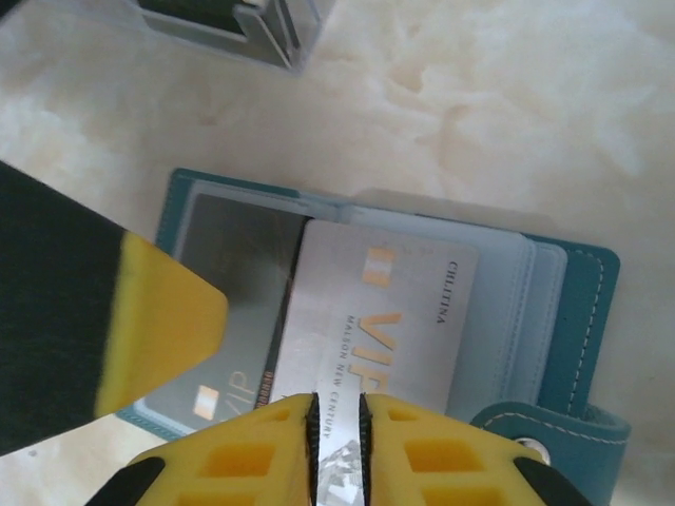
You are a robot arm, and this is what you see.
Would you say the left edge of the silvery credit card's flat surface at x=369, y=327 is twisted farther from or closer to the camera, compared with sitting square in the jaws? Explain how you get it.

Normal (right, down, forward): (-0.39, -0.13, -0.91)
Line between the fingertips: (1.00, 0.00, 0.00)
Result: farther from the camera

